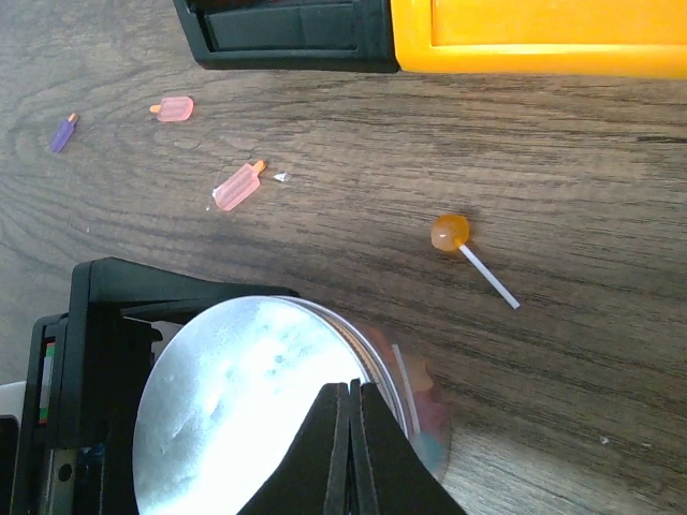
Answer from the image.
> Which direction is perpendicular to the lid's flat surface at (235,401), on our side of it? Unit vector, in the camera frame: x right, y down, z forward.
x=-0.39, y=-0.22, z=-0.89
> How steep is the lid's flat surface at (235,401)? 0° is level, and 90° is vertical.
4 degrees
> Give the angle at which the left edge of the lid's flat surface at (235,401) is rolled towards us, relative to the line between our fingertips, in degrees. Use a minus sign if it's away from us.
-23
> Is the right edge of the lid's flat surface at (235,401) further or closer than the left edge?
Closer
